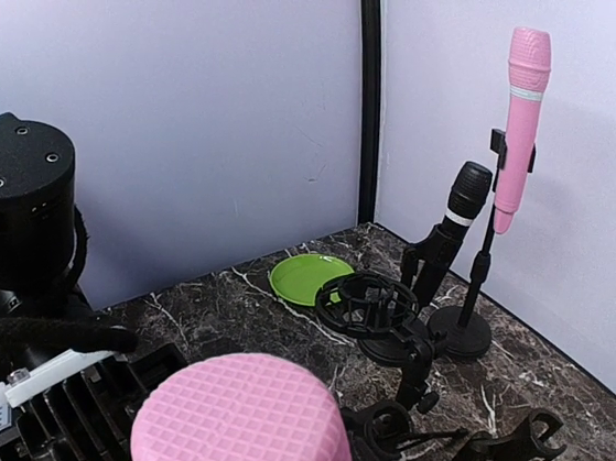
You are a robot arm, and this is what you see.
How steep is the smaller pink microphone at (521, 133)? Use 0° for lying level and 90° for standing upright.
82°
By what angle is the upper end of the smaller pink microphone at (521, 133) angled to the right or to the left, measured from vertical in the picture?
to the right by 9°
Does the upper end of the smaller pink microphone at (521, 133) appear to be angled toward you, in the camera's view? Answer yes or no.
yes
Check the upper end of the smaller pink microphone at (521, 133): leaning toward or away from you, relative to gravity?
toward me
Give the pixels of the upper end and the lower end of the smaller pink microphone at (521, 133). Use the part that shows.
(532, 29) and (500, 234)
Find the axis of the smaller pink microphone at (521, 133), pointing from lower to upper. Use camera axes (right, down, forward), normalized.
[-0.08, -0.81, -0.58]
